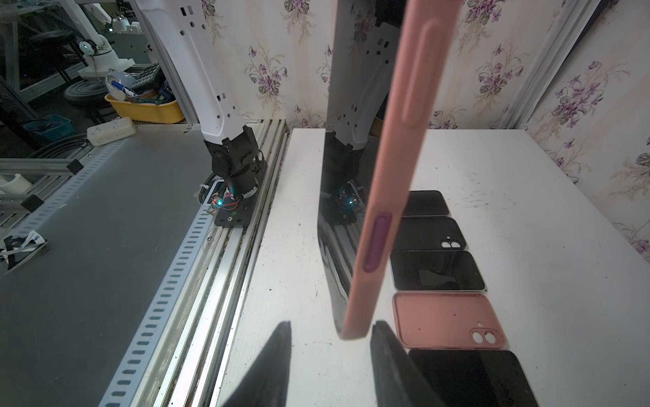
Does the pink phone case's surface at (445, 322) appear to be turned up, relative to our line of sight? yes
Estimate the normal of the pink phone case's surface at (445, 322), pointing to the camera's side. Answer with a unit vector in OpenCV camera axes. (-0.03, -0.67, -0.74)
